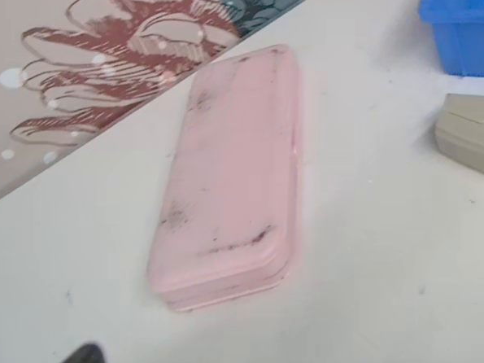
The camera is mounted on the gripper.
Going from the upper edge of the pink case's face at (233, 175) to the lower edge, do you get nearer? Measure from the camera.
Yep.
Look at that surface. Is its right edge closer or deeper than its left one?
Closer.
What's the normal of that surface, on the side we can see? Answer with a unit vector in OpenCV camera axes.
(-0.39, -0.63, -0.67)
